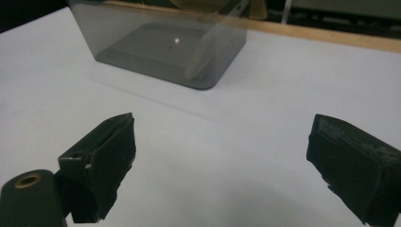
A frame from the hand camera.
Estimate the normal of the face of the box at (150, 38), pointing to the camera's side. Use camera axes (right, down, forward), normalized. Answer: x=-0.46, y=0.65, z=-0.61
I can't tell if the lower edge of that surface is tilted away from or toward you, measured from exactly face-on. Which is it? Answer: Away.
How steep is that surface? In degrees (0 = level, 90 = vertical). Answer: 89 deg.
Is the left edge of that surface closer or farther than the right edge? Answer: Farther.
